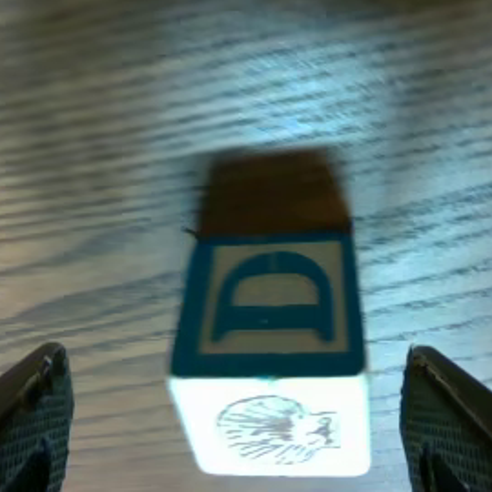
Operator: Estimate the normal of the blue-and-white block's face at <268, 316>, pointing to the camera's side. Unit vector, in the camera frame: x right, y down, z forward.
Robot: (-0.15, -0.66, -0.74)
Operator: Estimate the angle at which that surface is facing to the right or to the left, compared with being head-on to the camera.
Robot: 8 degrees left.
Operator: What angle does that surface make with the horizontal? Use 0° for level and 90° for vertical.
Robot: 87 degrees.
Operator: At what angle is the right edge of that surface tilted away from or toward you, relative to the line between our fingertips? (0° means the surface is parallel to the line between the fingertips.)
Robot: 9 degrees toward.
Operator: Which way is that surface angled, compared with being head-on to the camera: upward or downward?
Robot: Up.
